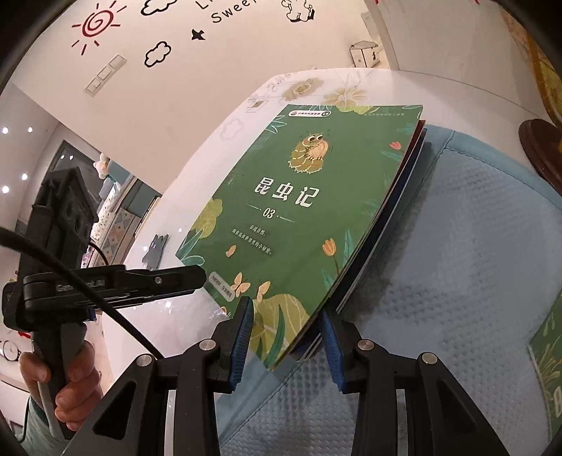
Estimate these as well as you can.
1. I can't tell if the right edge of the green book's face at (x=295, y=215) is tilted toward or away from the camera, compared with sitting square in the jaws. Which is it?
toward
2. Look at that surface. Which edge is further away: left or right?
left
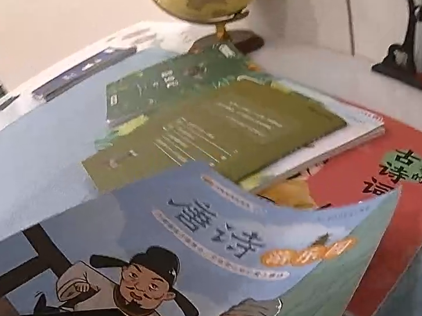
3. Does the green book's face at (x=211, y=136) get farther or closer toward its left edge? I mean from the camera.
farther
